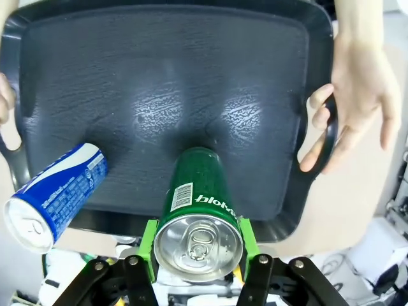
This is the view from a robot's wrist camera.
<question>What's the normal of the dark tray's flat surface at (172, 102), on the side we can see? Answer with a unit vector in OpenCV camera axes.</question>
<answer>(0.04, 0.32, -0.95)</answer>
